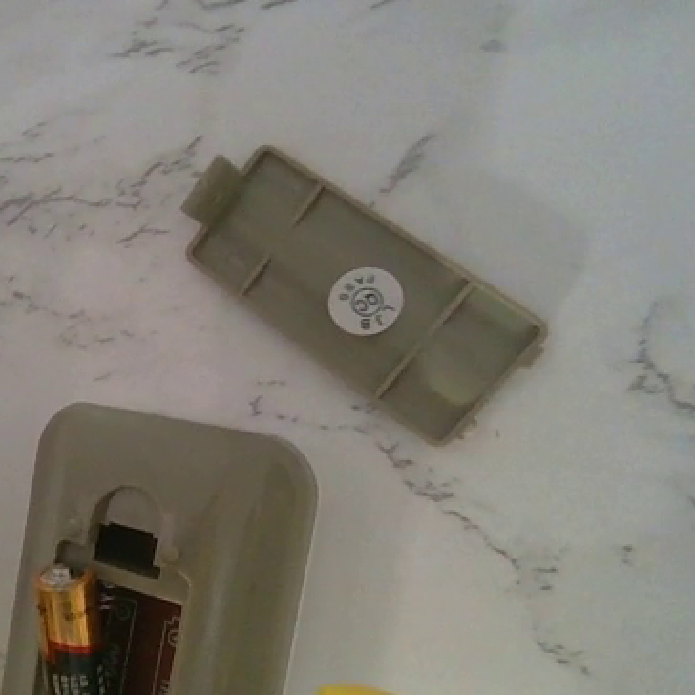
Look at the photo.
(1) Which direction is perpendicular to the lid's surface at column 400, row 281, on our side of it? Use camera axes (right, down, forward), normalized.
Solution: x=-0.19, y=-0.12, z=-0.97
